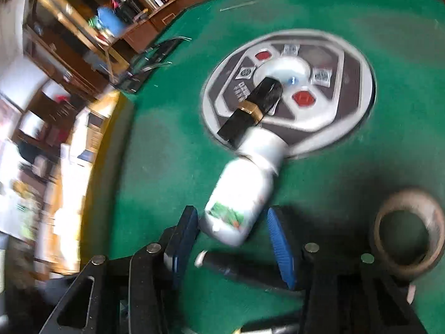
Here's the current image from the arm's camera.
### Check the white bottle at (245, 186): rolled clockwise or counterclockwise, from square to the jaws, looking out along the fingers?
Clockwise

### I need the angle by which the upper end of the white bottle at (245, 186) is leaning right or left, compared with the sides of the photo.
26 degrees right

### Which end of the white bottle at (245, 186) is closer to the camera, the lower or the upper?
Lower

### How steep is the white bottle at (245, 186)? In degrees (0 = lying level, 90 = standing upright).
3 degrees

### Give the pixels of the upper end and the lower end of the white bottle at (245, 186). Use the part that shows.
(270, 131) and (218, 240)

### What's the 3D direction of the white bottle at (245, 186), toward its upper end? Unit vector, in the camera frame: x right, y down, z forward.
[0.45, -0.87, 0.21]

